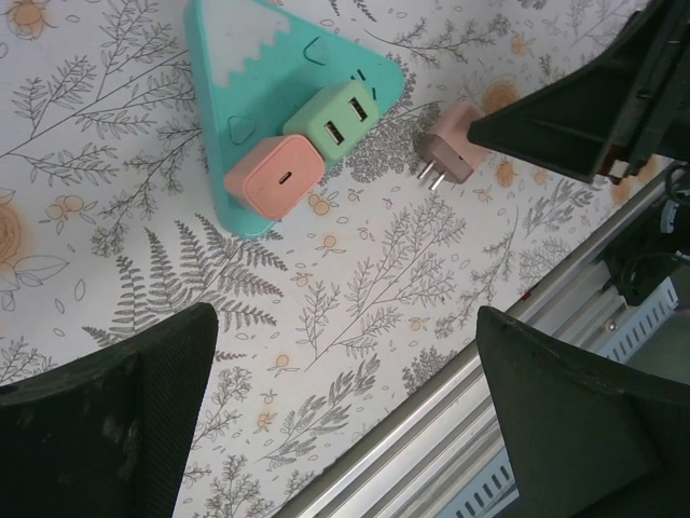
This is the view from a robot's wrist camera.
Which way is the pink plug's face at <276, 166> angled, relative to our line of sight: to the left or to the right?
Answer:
Right.
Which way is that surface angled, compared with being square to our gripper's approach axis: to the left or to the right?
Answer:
Right.
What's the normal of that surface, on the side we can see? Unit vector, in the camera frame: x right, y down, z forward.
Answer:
(0.45, 0.21, -0.87)
